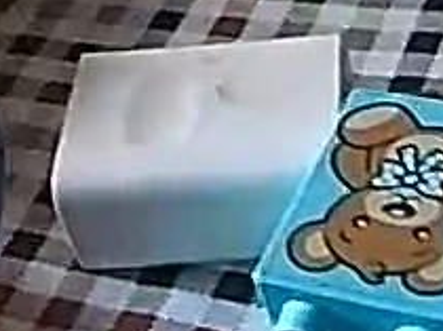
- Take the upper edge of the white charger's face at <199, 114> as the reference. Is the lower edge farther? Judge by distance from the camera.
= No
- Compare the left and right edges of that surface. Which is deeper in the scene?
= Left
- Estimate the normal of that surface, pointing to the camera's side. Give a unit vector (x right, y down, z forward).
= [-0.20, -0.69, -0.70]
